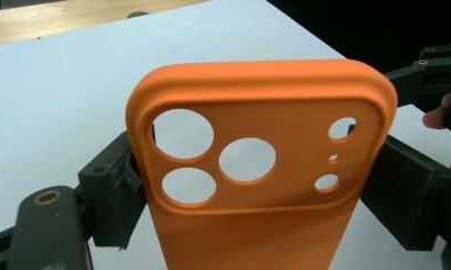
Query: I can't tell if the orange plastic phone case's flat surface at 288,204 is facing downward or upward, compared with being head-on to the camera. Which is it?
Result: Down
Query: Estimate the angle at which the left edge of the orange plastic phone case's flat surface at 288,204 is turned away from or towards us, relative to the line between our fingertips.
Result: 2 deg towards
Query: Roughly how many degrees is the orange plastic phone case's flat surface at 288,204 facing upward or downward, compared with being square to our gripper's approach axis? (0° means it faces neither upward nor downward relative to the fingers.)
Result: 12 deg down
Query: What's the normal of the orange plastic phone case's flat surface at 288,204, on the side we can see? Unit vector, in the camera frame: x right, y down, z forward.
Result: x=0.04, y=0.49, z=-0.87
